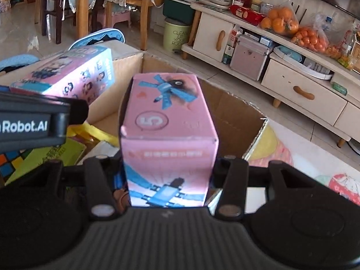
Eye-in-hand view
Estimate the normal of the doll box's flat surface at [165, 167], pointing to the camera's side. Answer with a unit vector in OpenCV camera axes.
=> (0.04, 0.59, -0.80)
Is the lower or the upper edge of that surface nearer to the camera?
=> The upper edge.
